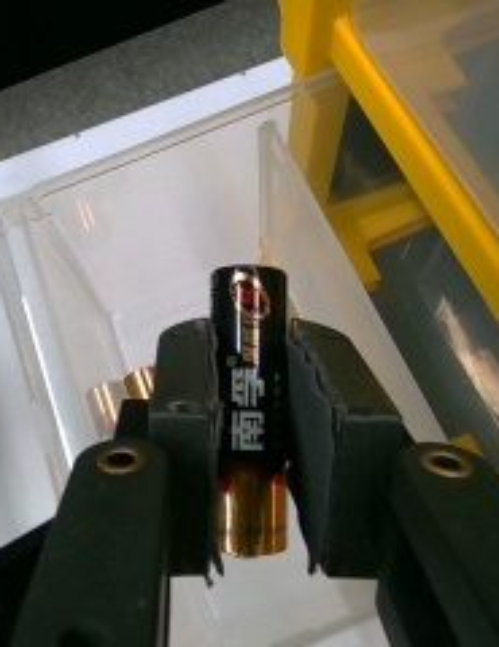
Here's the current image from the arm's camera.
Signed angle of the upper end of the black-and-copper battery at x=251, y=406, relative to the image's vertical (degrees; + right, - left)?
0
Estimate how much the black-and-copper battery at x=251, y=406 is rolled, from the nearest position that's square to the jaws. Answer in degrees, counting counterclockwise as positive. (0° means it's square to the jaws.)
-1
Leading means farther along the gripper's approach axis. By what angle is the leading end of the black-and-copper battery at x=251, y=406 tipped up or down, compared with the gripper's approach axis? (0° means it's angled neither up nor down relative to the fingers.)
60 degrees up
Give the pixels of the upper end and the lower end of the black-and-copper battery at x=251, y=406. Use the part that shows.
x=250, y=265 and x=252, y=557
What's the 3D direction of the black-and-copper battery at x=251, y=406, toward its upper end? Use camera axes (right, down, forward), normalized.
x=-0.01, y=-0.98, z=0.22
